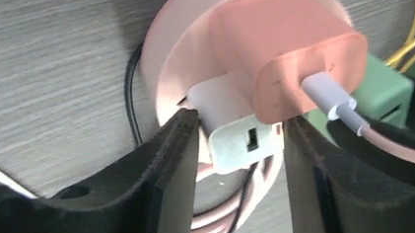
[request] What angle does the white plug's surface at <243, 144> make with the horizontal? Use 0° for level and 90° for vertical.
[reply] 3 degrees
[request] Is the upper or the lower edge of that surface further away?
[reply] lower
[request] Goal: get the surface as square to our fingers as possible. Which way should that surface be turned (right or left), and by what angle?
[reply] turn it left by 26 degrees
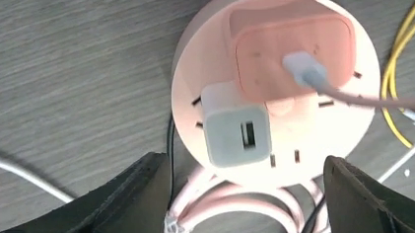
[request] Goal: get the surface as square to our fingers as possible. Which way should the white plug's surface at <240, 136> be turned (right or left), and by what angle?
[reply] turn it left by 10 degrees
